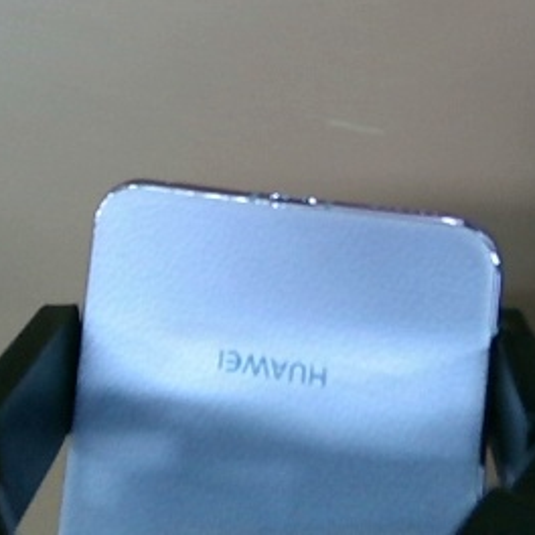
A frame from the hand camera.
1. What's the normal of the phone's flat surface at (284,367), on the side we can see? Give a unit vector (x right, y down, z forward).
(-0.19, 0.17, -0.97)
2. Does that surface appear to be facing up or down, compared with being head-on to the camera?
Down
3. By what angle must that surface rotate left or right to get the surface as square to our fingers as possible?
Turn it right by 6 degrees
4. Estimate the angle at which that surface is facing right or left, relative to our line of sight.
Left by 10 degrees
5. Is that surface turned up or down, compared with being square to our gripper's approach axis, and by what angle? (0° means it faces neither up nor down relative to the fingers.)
Up by 12 degrees
